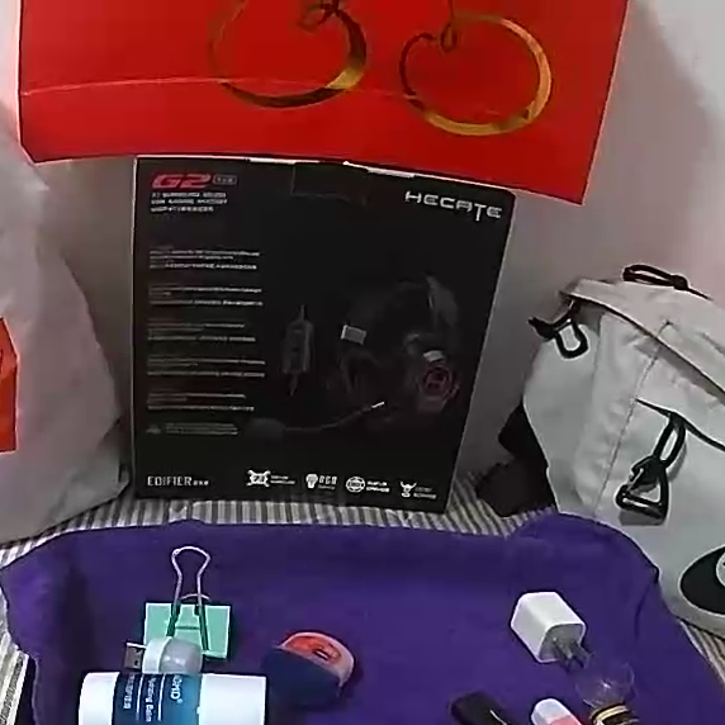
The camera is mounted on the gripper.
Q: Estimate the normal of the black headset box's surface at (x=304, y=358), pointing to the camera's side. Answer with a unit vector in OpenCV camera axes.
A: [0.13, 0.31, -0.94]
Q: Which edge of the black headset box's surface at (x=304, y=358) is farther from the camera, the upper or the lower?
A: the lower edge
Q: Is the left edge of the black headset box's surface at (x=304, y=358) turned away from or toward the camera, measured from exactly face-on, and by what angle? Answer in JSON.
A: {"direction": "toward", "degrees": 4}
